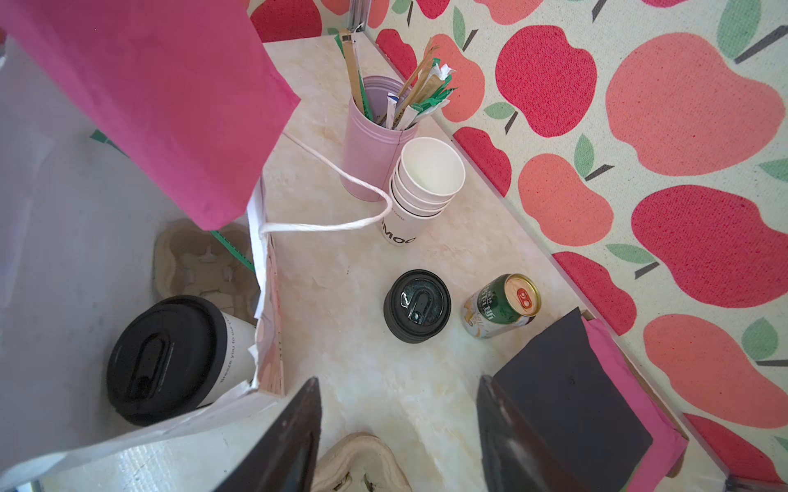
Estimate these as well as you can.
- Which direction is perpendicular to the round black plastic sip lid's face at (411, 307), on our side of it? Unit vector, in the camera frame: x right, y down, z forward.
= (0.16, -0.34, -0.93)
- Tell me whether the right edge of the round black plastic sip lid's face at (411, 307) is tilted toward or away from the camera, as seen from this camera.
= away
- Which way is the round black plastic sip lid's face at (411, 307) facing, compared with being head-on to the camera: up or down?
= up
